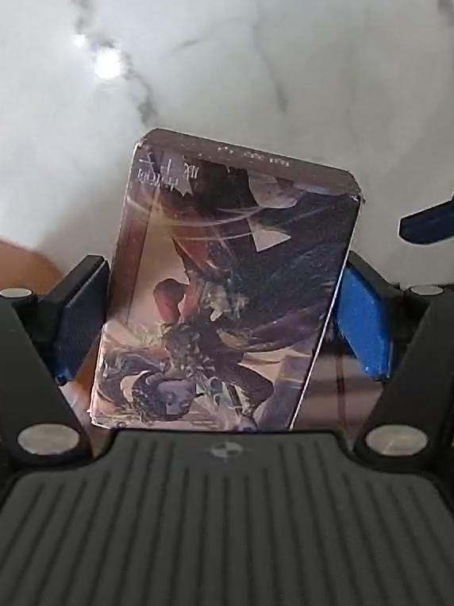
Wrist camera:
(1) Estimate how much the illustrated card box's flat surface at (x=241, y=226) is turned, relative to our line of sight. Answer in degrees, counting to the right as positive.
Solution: -5
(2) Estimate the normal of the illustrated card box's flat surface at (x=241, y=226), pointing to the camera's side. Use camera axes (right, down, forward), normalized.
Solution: [-0.11, 0.16, -0.98]
